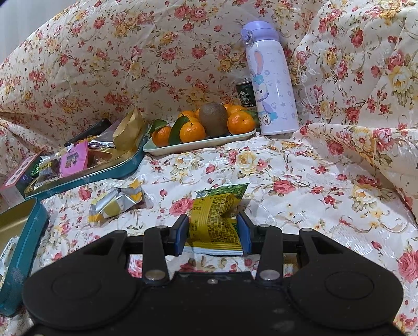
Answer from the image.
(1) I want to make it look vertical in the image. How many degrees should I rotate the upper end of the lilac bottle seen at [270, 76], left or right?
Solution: turn it 13 degrees right
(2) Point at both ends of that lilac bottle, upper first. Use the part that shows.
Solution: [255, 21] and [281, 134]
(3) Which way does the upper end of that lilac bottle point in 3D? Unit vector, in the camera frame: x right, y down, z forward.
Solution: x=-0.19, y=-0.97, z=-0.18
